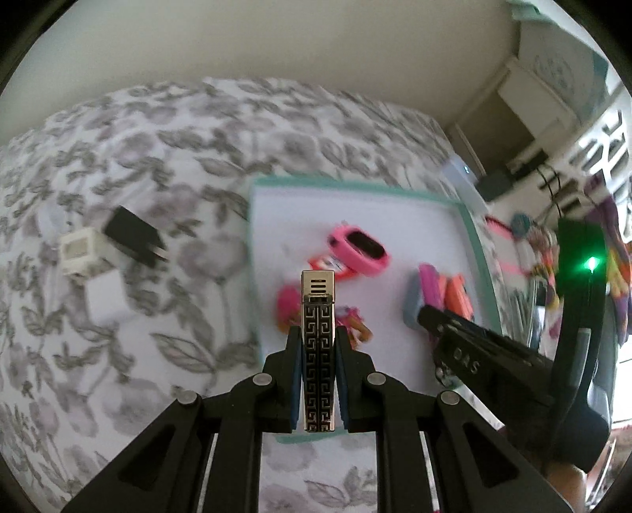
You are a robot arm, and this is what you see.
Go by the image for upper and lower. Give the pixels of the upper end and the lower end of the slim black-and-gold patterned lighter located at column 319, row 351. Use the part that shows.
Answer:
column 316, row 270 and column 322, row 431
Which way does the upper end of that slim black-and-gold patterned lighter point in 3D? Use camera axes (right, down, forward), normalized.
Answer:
x=-0.04, y=-0.98, z=0.21
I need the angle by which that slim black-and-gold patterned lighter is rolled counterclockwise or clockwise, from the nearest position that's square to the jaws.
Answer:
3° counterclockwise.
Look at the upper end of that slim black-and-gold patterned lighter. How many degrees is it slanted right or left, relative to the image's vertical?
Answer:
2° left.
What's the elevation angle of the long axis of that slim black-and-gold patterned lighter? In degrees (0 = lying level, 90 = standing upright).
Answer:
9°.
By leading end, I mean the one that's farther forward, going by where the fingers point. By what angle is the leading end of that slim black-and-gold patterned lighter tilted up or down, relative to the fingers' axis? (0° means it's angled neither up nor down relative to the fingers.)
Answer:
66° up.
